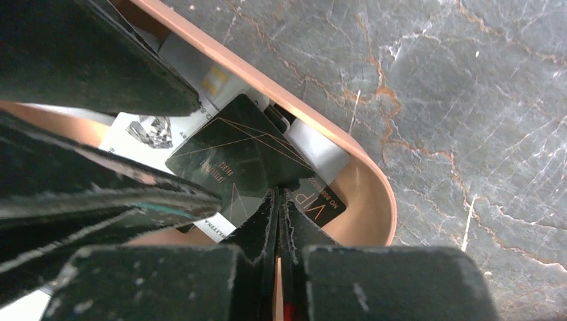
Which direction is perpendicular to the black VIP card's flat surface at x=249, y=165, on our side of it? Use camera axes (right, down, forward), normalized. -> x=-0.01, y=0.27, z=-0.96
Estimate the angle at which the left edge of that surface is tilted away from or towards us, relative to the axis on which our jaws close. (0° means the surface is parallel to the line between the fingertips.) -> 1 degree away
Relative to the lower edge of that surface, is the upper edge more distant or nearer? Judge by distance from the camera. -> nearer
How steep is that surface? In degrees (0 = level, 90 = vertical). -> 4 degrees
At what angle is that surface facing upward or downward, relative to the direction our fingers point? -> 35 degrees up
